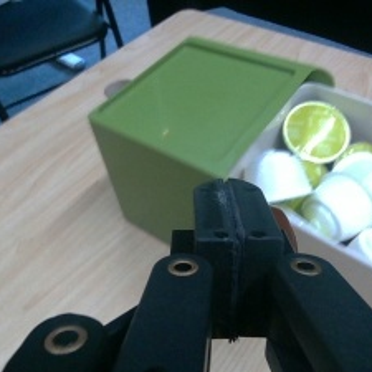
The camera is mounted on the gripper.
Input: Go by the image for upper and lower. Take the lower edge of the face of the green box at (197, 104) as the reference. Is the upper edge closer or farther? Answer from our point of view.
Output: Farther
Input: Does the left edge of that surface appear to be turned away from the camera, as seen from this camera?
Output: Yes
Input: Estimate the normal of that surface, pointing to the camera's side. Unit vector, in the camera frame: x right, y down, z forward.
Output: x=-0.12, y=-0.66, z=-0.74
